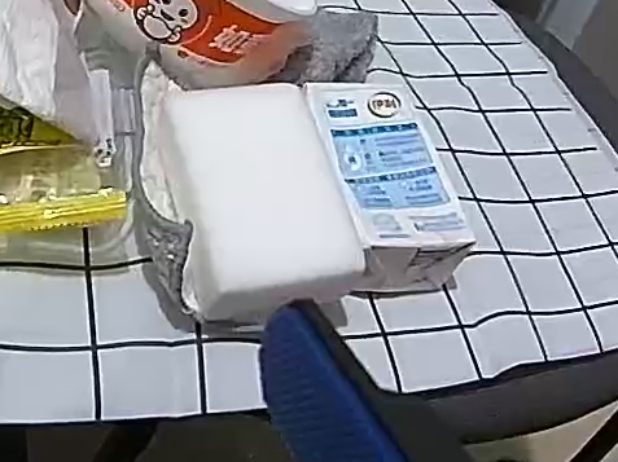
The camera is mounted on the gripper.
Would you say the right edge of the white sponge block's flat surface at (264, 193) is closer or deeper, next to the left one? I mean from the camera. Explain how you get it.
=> Normal (right, down, forward): x=0.36, y=-0.49, z=-0.79
Result: Deeper
